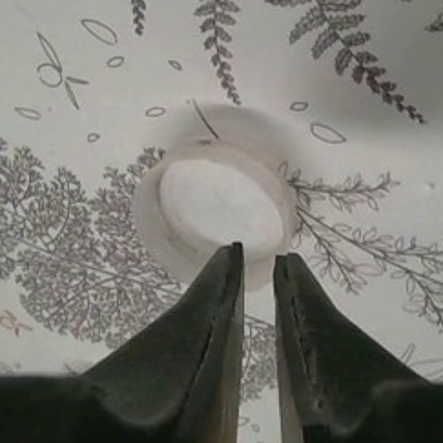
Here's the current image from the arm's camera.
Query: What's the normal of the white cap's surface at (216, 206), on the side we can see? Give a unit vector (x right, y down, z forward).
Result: (-0.34, 0.55, -0.76)
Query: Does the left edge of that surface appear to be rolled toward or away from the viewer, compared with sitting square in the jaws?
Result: away from the viewer
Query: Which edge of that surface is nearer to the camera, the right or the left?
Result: the right edge
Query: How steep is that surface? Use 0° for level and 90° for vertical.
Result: 0°
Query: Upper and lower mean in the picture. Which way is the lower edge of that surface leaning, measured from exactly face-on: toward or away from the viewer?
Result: away from the viewer
